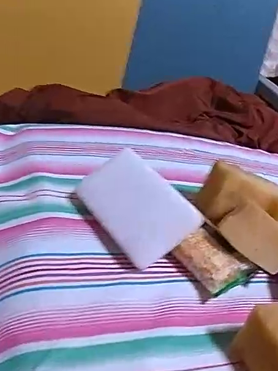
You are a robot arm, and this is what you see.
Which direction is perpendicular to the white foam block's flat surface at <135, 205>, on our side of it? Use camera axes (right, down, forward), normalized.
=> [-0.32, -0.47, -0.82]
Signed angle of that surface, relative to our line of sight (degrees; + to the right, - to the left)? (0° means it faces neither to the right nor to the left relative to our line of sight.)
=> -21
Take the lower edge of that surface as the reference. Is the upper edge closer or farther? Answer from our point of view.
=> Farther.
